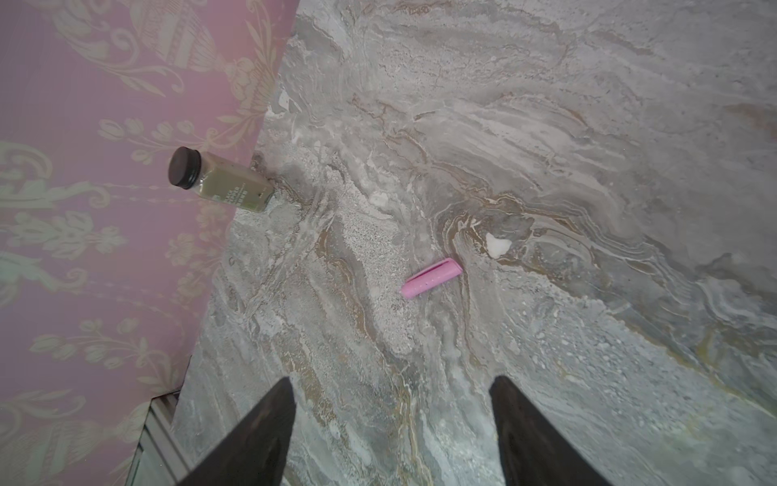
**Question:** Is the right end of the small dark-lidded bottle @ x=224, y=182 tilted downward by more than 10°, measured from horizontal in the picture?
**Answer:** yep

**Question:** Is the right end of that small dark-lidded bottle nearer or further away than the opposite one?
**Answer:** further away

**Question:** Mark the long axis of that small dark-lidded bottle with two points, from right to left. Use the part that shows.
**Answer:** x=270, y=198 and x=169, y=162

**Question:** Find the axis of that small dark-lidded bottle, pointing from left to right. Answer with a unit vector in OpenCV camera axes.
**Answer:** (0.52, 0.16, 0.84)

